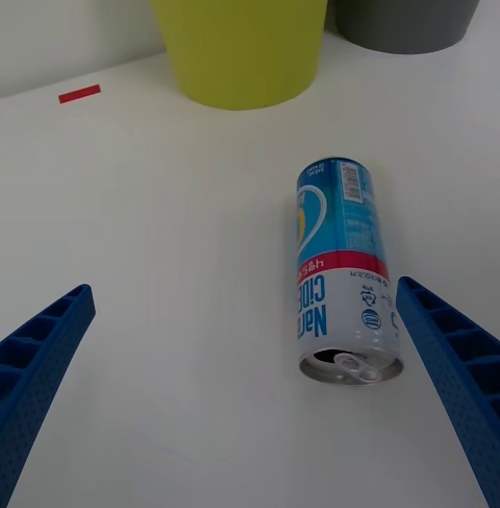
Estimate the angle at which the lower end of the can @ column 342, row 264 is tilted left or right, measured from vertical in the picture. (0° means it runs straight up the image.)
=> Right by 6 degrees
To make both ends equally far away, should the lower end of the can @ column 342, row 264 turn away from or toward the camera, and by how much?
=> Turn it away from the camera by 34 degrees
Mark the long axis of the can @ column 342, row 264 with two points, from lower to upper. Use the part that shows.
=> column 355, row 384 and column 331, row 157
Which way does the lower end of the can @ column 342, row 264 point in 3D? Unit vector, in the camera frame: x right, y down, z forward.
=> (-0.06, 0.84, -0.54)
